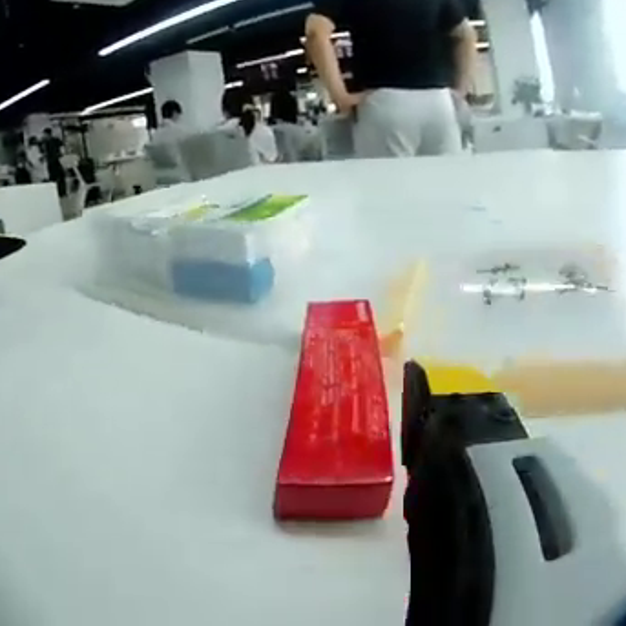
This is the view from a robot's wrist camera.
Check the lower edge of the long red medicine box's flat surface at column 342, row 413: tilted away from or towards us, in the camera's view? Towards.
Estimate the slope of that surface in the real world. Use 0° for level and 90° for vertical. 1 degree.
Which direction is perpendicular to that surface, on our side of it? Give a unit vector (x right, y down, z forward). [-0.04, -0.89, -0.46]
